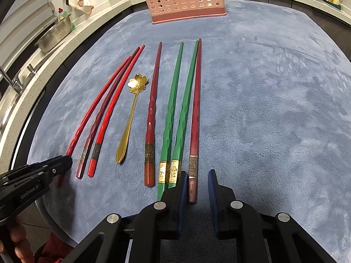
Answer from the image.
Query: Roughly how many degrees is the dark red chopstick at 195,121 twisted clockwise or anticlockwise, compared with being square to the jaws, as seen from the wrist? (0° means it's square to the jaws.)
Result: 2 degrees clockwise
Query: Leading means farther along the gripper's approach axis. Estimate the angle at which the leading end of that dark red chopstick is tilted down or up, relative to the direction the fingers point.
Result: 49 degrees up
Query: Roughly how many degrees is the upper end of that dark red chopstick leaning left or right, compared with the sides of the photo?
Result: 3 degrees right
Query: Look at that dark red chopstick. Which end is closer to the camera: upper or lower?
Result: The lower end
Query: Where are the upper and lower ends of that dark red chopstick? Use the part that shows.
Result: 200,39 and 191,204
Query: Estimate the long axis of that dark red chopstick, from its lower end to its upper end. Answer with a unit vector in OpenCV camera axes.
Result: x=0.10, y=-0.88, z=0.47
